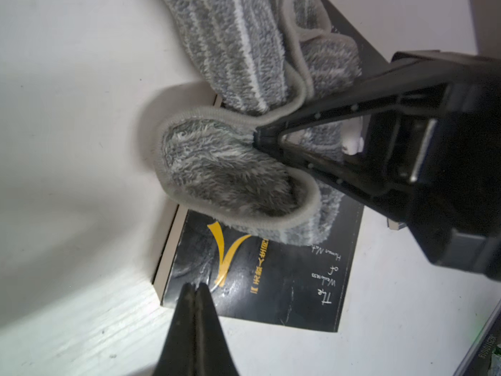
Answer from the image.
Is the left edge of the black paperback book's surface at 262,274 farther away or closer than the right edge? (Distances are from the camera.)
closer
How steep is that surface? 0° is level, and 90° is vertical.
2°
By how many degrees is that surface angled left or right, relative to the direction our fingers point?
26° right
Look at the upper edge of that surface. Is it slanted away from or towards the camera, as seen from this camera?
towards
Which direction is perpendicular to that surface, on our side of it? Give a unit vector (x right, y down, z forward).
x=0.58, y=0.09, z=-0.81
